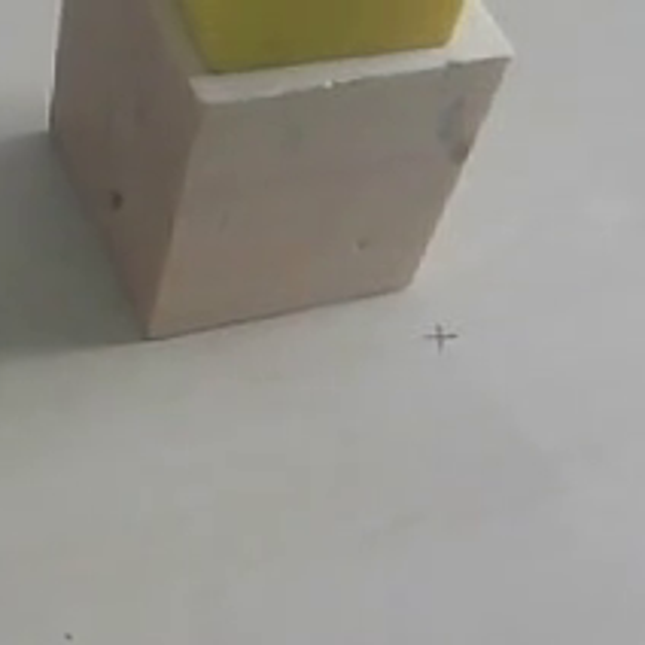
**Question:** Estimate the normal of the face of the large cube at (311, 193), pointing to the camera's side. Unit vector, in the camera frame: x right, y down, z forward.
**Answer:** [0.39, 0.74, -0.54]

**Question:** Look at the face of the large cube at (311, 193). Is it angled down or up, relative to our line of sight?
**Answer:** Down

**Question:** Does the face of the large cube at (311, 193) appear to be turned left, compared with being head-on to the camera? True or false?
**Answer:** False

